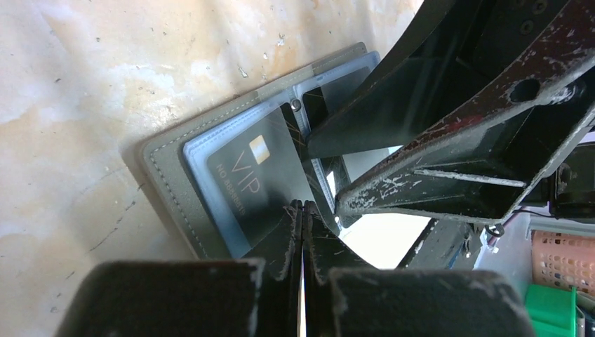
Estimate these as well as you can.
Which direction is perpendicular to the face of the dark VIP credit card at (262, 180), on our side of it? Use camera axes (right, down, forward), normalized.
x=0.69, y=0.01, z=-0.72

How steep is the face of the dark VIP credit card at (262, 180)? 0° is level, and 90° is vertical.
0 degrees

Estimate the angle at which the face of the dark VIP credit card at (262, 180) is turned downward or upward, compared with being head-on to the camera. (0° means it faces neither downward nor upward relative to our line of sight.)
3 degrees down

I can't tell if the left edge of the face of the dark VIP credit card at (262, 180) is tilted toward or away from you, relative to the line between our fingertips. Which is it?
toward

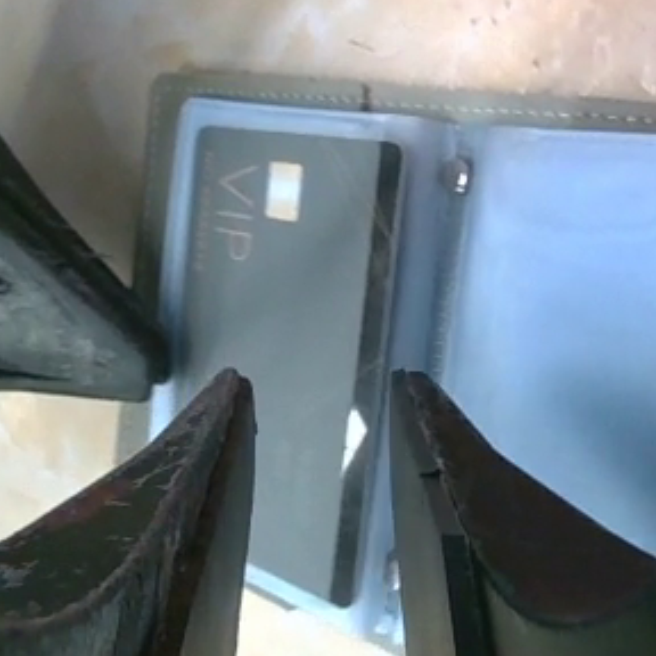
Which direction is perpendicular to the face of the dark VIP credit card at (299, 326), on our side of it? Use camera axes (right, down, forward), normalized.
x=-0.56, y=0.04, z=-0.82

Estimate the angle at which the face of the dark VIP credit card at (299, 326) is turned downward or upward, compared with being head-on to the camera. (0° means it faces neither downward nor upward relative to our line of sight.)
3 degrees down

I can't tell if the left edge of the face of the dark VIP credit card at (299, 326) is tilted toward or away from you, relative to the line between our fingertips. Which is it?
away

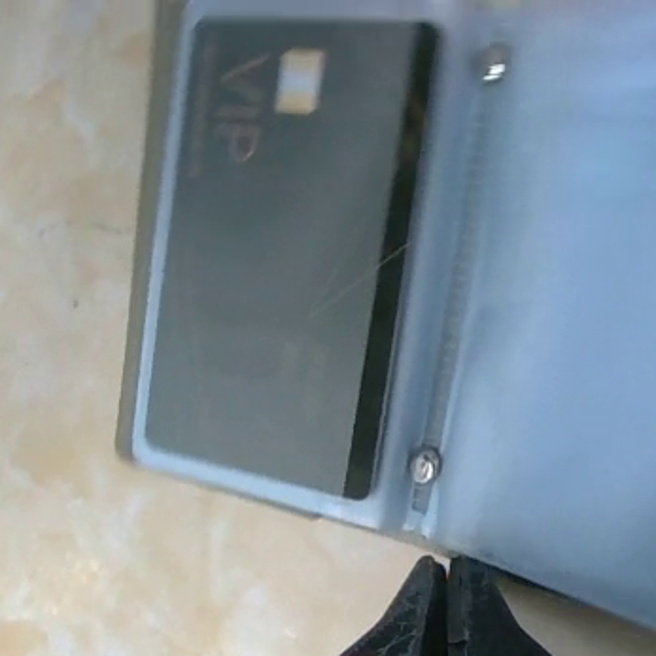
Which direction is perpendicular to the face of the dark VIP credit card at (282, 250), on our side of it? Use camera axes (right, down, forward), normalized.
x=-0.53, y=-0.10, z=-0.84

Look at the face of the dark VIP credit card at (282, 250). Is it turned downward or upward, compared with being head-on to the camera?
up

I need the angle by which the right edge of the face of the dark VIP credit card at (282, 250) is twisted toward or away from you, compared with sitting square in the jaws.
23 degrees toward

